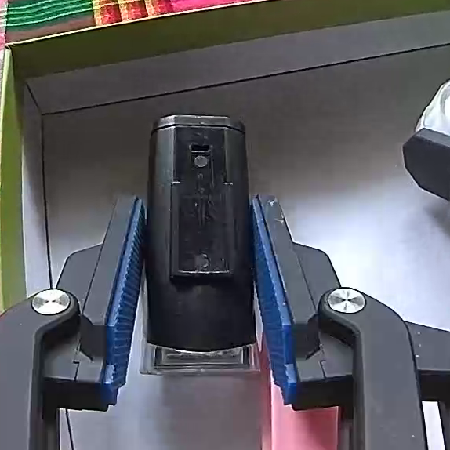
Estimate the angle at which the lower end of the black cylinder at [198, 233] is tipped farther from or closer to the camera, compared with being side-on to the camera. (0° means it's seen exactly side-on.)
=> 20° closer
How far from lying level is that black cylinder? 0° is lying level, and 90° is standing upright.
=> 1°
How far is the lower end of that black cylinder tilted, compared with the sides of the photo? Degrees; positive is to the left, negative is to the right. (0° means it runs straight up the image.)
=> -1
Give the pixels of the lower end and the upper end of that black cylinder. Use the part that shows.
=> [200, 350] and [196, 115]
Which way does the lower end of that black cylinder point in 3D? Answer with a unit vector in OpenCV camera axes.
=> x=0.04, y=0.94, z=-0.34
